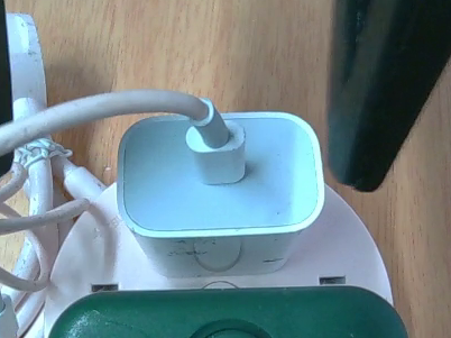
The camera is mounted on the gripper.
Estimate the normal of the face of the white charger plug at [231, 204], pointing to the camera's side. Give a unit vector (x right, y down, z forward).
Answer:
(0.03, -0.42, -0.91)
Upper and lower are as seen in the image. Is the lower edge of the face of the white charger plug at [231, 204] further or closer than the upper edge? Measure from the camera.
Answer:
Closer.
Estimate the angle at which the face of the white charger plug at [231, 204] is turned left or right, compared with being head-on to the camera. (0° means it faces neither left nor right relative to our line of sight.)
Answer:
Right by 3°.
